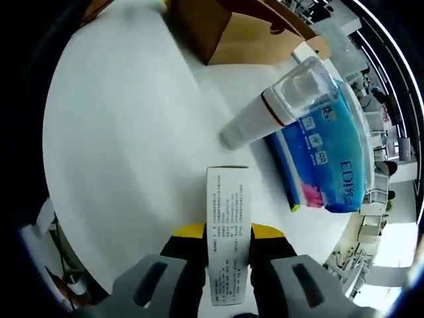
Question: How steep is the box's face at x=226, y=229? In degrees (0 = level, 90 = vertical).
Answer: 18°

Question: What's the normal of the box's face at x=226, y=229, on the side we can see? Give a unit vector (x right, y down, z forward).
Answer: (-0.03, -0.18, -0.98)

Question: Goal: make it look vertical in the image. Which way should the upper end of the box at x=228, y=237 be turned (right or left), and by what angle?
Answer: turn it left by 2°

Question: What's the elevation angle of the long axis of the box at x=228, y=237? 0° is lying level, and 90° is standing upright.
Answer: 2°

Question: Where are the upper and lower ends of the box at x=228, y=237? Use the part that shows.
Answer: x=229, y=166 and x=225, y=305

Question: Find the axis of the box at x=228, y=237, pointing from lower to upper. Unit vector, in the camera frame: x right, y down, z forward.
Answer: (0.03, -0.98, 0.18)

